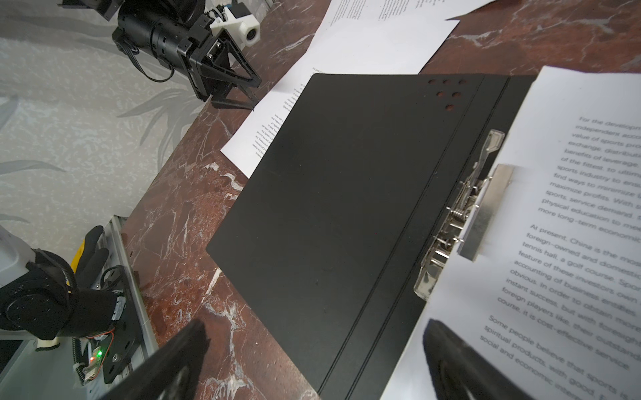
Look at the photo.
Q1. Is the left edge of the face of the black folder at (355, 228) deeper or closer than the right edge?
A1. deeper

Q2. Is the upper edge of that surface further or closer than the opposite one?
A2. further

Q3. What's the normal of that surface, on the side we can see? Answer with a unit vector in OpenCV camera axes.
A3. [-0.48, -0.43, -0.77]

